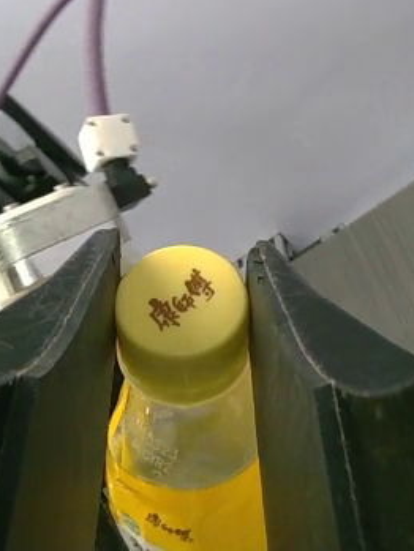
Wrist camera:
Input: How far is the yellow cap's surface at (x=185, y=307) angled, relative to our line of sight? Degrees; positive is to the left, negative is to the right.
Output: -3
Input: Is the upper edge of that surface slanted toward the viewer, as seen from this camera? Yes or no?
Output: No.
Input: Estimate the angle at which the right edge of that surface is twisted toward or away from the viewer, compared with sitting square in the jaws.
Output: 3° away.
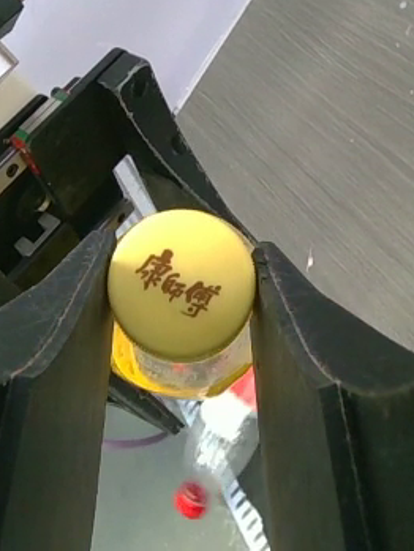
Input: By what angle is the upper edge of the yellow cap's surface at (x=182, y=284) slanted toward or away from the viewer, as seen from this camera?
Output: 1° away.
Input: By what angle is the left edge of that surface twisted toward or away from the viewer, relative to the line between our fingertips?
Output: 1° away.
